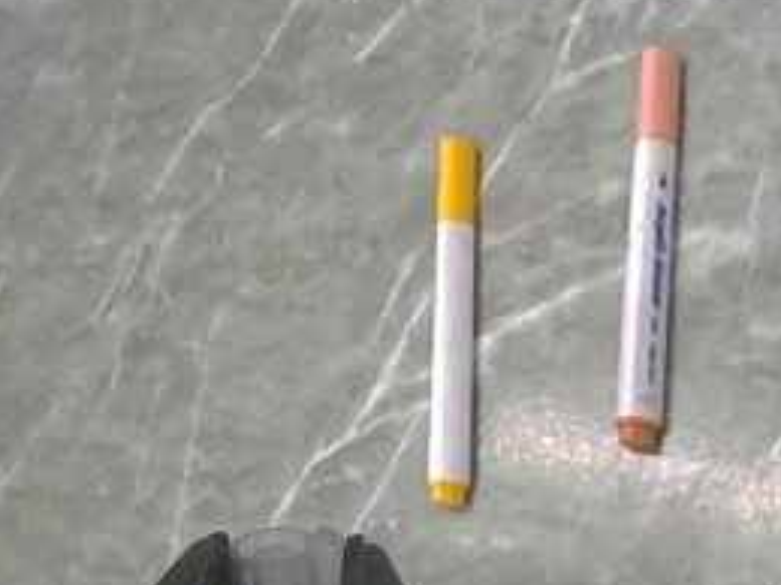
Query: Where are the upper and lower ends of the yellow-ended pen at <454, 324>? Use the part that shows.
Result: <461, 137> and <448, 507>
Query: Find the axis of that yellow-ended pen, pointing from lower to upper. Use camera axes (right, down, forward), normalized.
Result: (0.04, -0.94, 0.35)
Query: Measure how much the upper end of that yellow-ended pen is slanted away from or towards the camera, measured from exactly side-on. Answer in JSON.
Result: {"direction": "away", "degrees": 19}
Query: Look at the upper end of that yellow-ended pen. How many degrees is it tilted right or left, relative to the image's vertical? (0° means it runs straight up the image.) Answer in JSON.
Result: {"direction": "right", "degrees": 2}
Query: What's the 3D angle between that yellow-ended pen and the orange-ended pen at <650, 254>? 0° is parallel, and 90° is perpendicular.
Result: 4°
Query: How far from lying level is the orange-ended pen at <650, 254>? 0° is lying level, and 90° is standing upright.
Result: 0°
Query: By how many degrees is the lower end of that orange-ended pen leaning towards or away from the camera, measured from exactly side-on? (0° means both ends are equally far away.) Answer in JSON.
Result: {"direction": "towards", "degrees": 21}
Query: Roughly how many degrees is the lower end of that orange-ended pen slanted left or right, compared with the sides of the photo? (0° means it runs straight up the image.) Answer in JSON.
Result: {"direction": "left", "degrees": 3}
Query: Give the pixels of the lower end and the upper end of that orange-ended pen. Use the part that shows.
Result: <638, 451> and <662, 49>
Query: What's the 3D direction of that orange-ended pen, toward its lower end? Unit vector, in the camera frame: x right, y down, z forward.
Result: (-0.10, 0.95, -0.31)
